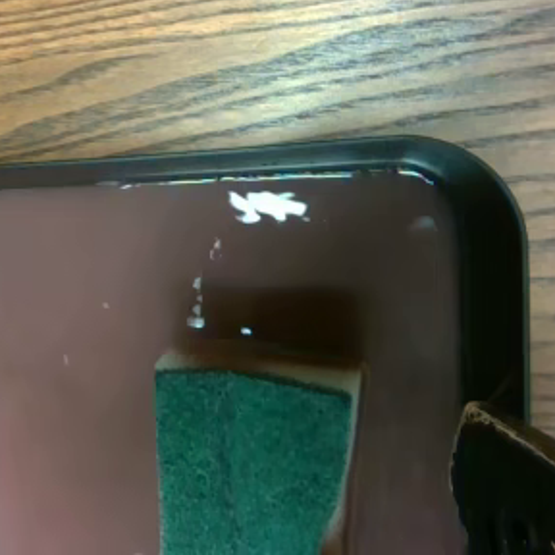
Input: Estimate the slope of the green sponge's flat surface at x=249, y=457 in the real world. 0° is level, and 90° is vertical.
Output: 3°.
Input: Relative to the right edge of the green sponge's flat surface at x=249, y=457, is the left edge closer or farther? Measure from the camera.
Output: Farther.
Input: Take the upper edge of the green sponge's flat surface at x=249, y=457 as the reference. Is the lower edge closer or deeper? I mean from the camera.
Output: Deeper.
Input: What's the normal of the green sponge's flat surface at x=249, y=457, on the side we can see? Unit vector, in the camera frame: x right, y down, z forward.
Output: [-0.10, 0.21, -0.97]
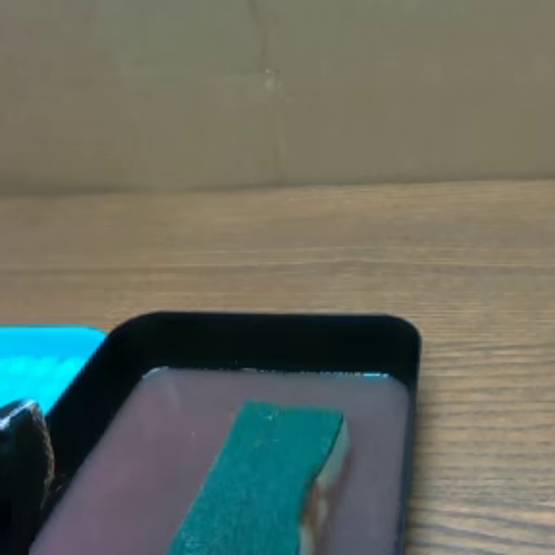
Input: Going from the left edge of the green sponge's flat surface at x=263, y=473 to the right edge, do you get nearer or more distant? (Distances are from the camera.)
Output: Nearer.
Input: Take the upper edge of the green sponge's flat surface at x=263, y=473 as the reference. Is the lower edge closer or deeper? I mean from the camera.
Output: Closer.
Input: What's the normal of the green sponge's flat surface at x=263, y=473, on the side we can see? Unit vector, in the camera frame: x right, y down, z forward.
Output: [-0.14, -0.85, -0.50]
